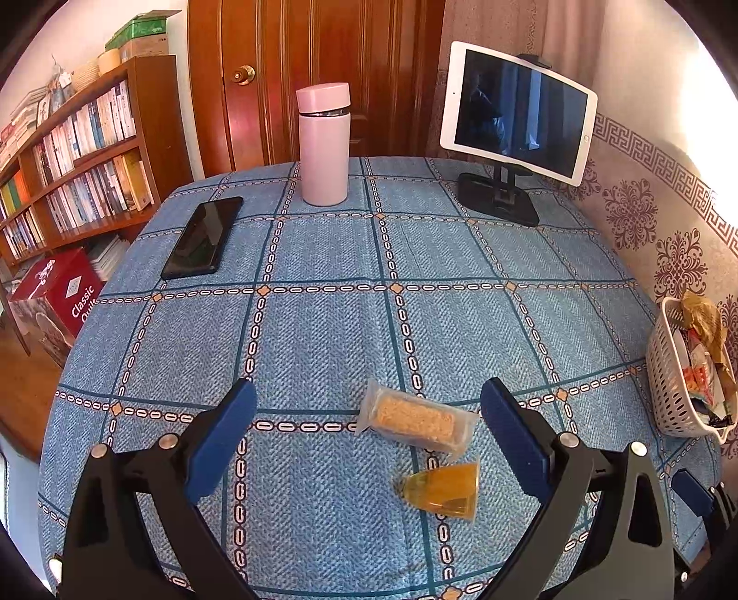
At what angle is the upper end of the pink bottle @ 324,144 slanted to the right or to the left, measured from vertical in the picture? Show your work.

Ends: upper 324,83; lower 325,206
Result: Left by 1°.

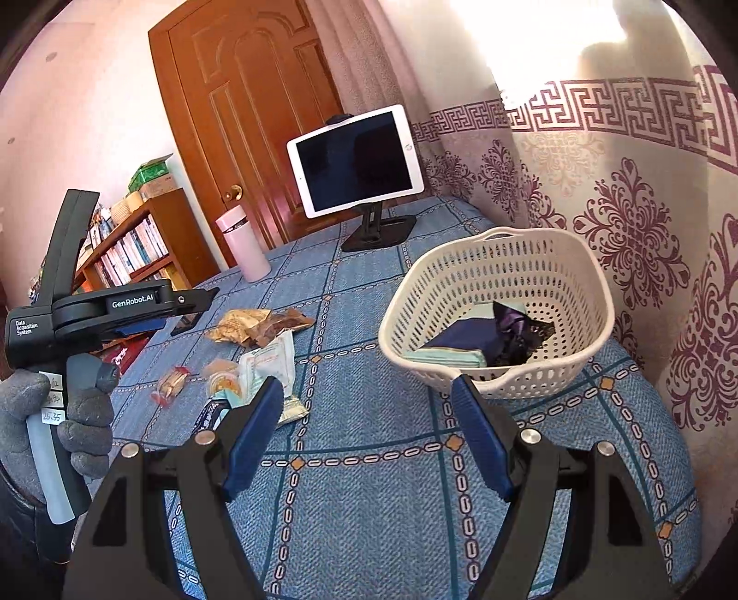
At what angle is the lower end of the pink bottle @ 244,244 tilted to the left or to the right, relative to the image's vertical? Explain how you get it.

Ends: lower 260,279; upper 228,209
Result: Right by 25°.

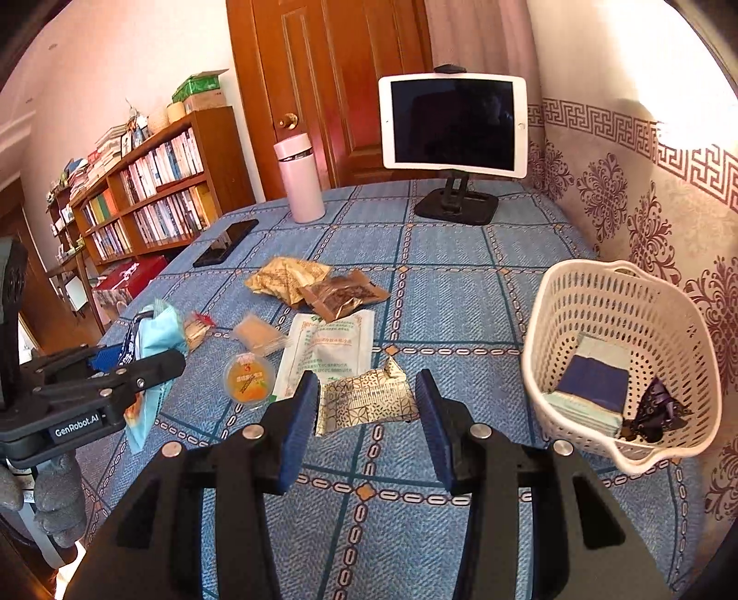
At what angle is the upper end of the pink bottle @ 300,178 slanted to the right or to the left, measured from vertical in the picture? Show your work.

Ends: upper 291,136; lower 310,221
Result: Left by 12°.

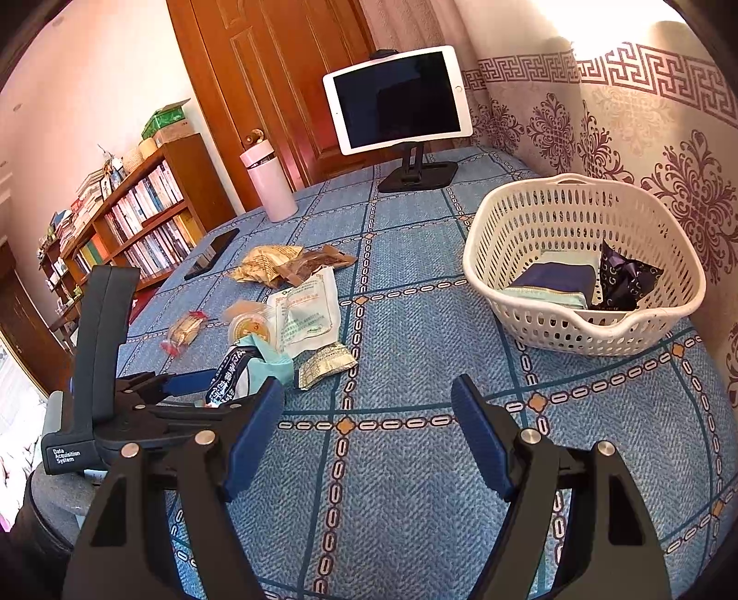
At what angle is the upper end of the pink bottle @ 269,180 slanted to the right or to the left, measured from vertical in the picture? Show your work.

Ends: upper 253,141; lower 285,219
Result: Left by 22°.

